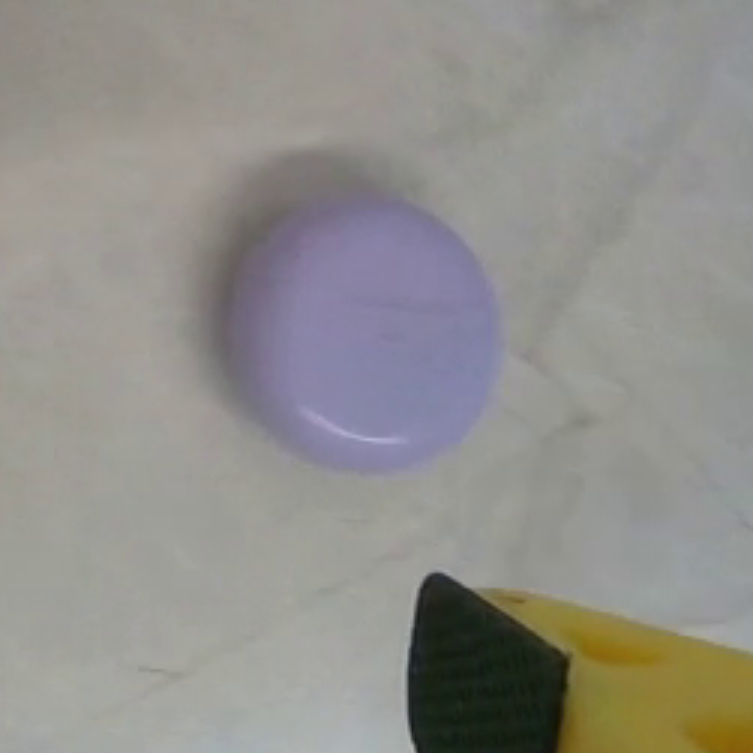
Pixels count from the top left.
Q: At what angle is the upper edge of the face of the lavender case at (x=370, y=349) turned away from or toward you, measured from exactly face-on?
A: Toward by 2 degrees
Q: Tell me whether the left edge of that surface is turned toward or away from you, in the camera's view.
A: Toward
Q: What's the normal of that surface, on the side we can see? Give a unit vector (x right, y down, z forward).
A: [0.49, 0.05, -0.87]
